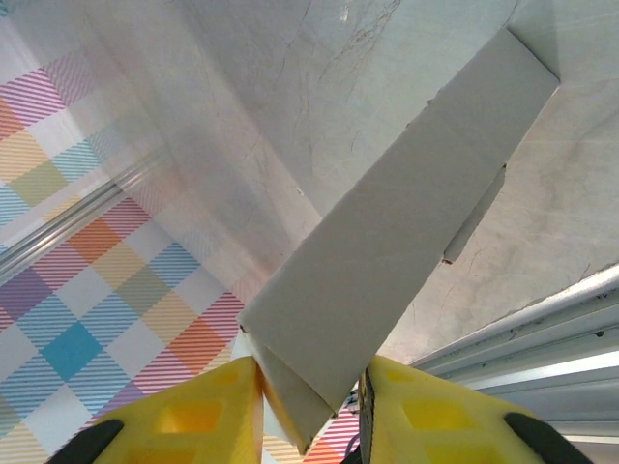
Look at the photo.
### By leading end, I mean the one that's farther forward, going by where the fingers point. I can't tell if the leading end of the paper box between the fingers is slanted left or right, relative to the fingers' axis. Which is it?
right

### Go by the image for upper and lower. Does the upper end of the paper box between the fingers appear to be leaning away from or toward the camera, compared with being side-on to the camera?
away

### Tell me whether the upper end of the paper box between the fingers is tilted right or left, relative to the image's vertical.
right

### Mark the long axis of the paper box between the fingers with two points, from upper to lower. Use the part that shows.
[532, 44] and [257, 413]

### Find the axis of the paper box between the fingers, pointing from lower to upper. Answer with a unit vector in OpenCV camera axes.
(0.61, -0.71, 0.36)

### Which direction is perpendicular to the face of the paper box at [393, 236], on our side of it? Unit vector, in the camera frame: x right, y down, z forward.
(0.23, -0.29, -0.93)

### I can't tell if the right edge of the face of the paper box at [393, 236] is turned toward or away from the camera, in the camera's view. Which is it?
away

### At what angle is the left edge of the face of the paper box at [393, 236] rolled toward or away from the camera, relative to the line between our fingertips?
toward by 14°

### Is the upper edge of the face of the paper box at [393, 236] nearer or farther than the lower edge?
farther

